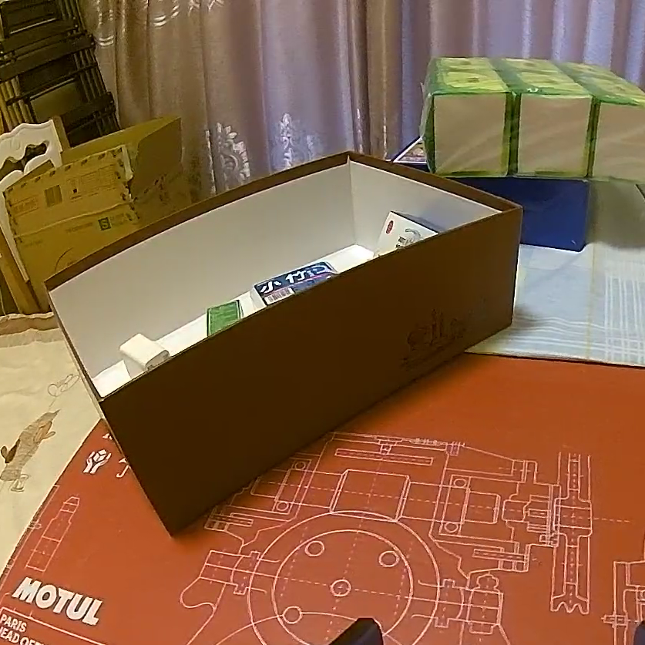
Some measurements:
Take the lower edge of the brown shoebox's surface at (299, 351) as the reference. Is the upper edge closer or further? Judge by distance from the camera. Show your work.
Normal (right, down, forward): [0.54, 0.37, -0.75]
Result: closer
